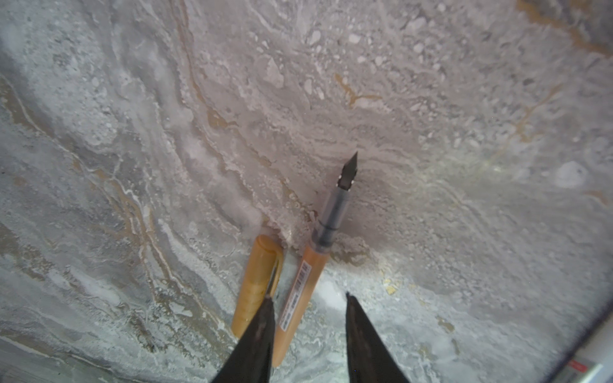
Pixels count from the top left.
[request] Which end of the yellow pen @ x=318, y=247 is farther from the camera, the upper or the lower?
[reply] lower
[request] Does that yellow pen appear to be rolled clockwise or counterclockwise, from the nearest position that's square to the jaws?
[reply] clockwise
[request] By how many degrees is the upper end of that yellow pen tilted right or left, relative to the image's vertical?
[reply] 22 degrees right
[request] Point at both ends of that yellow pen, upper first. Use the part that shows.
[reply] x=357, y=152 and x=271, y=365
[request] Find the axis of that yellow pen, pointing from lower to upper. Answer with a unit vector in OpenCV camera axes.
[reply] [0.33, -0.89, -0.32]
